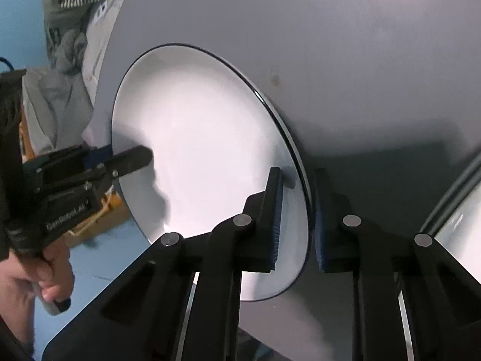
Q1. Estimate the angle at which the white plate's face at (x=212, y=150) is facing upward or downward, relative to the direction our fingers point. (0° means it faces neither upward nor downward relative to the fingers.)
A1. Up by 4°.

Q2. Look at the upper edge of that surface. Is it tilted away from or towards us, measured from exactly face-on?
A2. Towards.

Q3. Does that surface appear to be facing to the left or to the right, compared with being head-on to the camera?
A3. Left.

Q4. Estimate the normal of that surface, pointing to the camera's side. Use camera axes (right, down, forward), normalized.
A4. (-0.50, 0.41, -0.77)

